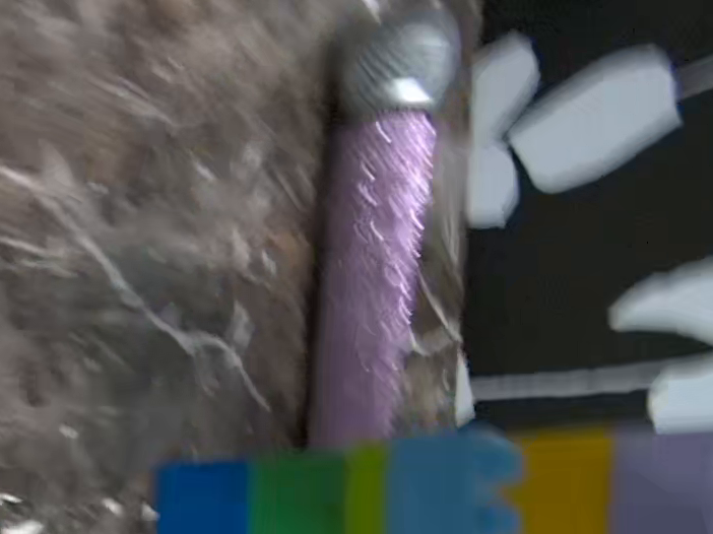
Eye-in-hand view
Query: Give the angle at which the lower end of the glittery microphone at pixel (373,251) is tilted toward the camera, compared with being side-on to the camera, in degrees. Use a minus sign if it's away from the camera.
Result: 21
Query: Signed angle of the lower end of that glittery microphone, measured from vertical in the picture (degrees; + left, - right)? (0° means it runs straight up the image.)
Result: 6
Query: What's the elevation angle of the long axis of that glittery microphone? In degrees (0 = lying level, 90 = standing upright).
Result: 2 deg
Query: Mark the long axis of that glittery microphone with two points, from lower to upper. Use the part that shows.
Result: (352,447) and (398,19)
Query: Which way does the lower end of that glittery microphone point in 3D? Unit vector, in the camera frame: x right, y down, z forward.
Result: [0.01, 0.94, -0.34]
